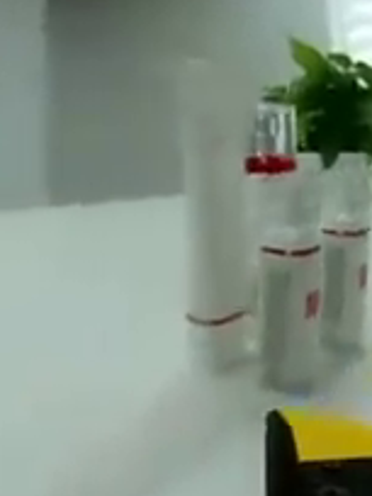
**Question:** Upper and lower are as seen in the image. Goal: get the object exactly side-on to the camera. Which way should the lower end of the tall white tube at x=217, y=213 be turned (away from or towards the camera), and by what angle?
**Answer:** turn it 7° towards the camera

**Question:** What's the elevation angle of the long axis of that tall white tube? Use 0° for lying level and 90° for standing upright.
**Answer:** 88°

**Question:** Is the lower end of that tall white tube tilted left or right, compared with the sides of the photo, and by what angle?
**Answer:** 1° right

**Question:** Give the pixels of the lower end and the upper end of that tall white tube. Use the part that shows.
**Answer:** x=216, y=368 and x=210, y=58

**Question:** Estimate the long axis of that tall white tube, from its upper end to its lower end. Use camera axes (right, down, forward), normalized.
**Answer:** [0.02, 0.98, 0.18]

